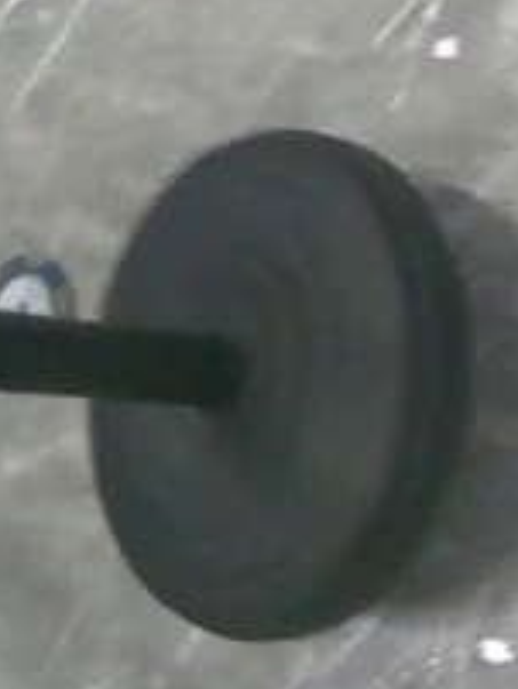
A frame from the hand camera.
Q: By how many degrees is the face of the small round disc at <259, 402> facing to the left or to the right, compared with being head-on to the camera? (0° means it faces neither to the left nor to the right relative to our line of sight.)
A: 44 degrees to the left
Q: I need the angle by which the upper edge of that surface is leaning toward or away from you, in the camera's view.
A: 4 degrees away from me
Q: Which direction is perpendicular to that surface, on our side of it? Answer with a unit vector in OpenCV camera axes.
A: [-0.69, -0.08, -0.72]
